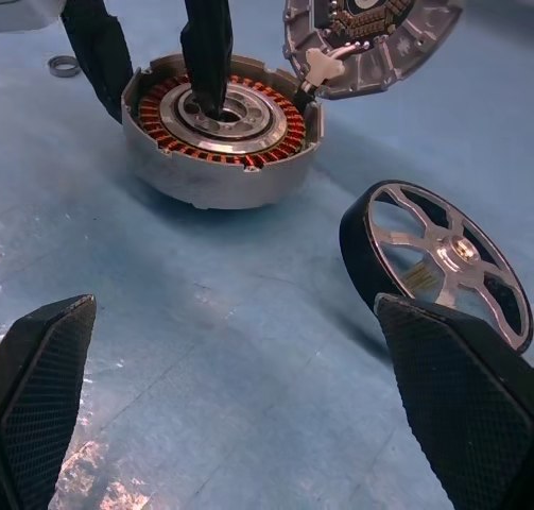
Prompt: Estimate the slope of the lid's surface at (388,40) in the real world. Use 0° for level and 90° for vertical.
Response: 81°

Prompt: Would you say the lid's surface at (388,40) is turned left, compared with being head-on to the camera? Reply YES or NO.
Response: YES

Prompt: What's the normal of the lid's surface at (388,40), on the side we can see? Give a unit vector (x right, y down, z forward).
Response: [-0.52, 0.42, -0.74]

